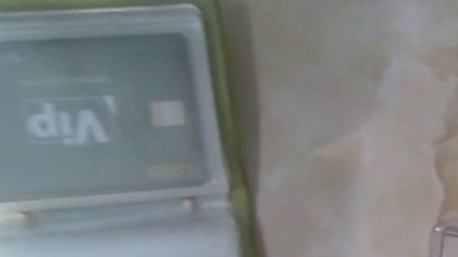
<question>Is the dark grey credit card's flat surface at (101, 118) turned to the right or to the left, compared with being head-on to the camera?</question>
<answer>to the left</answer>
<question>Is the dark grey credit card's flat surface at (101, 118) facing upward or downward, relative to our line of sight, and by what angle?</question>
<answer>5° upward</answer>
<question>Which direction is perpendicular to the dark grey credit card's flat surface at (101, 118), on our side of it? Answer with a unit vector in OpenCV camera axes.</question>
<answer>[-0.25, -0.08, -0.97]</answer>
